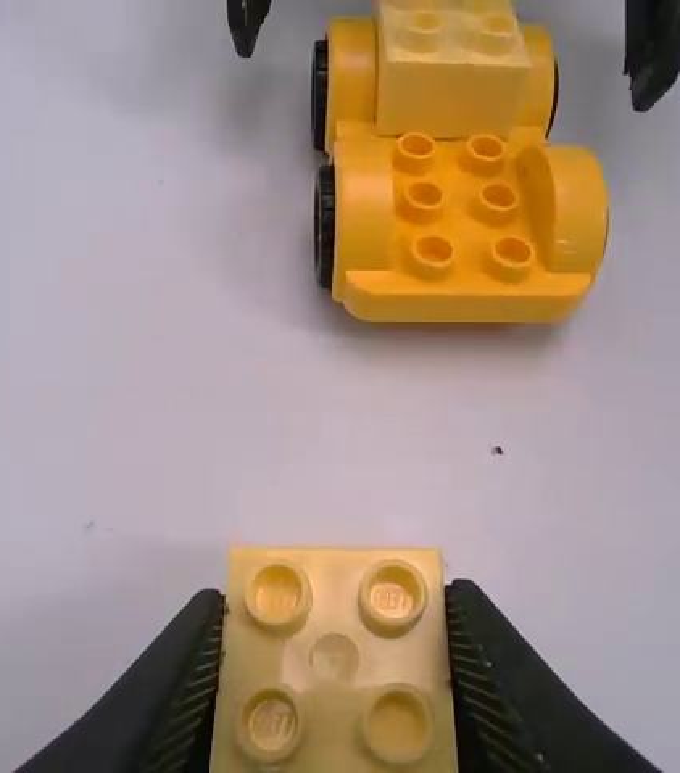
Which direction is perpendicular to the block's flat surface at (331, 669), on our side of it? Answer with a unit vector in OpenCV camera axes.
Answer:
[0.01, -0.51, -0.86]
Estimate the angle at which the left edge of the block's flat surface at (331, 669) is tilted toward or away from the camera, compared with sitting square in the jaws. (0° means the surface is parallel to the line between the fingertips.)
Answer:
0°
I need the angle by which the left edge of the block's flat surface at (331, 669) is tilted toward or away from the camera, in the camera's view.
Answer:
0°
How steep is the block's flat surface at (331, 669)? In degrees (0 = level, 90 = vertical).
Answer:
3°
